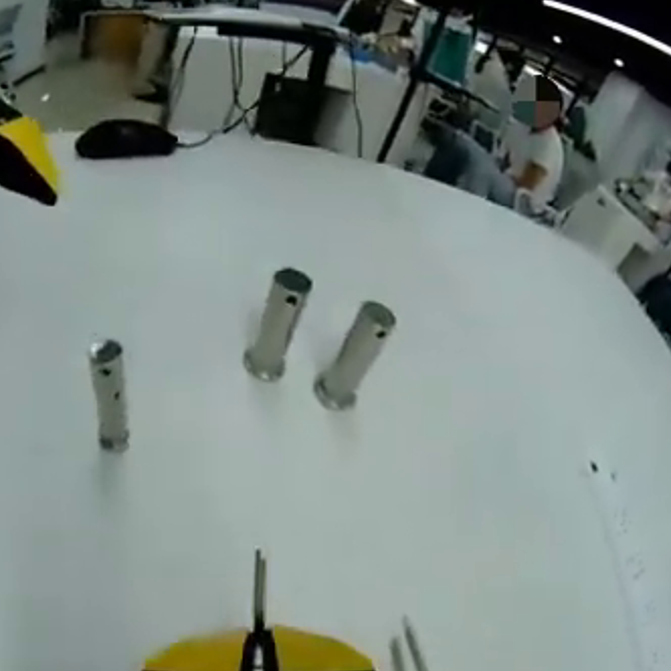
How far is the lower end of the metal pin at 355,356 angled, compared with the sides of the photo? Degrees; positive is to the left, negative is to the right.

30

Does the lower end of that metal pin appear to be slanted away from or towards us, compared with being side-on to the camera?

away from us

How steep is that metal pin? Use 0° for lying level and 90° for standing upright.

89°

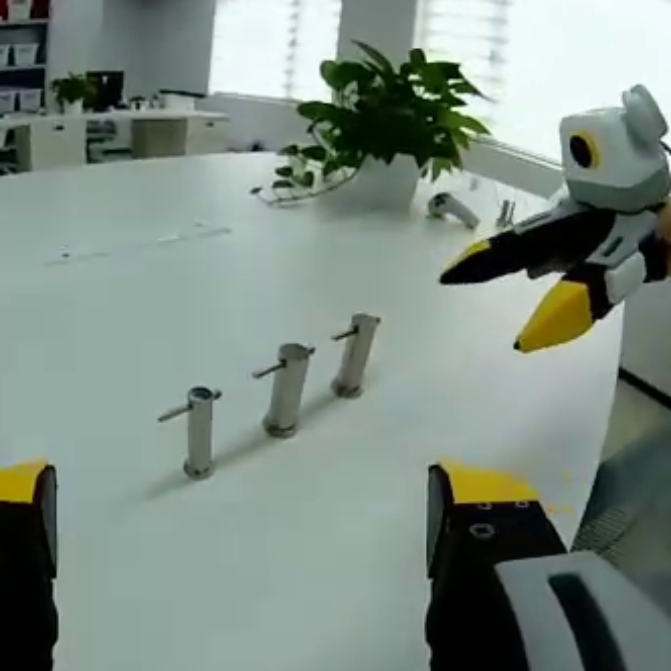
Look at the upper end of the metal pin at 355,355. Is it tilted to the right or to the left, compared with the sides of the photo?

to the right

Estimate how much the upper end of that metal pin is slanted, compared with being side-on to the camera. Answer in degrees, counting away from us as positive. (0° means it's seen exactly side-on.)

-30

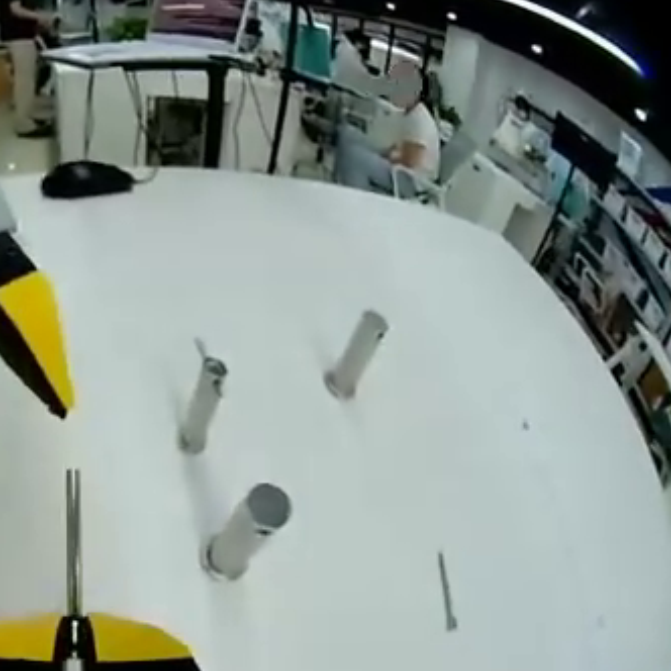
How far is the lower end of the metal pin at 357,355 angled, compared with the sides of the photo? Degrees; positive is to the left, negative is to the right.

29

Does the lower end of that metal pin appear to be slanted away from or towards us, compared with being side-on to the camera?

away from us

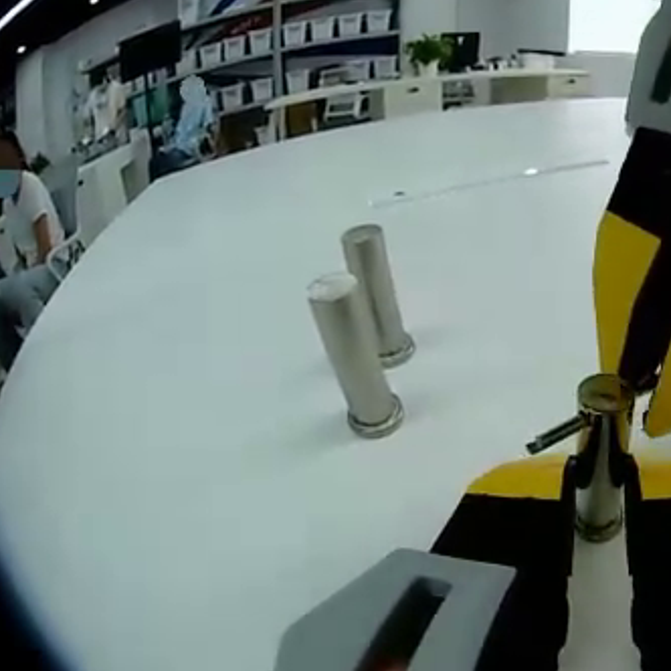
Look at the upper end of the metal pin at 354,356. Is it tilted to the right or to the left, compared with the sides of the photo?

to the left

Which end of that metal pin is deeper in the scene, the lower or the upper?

the lower end

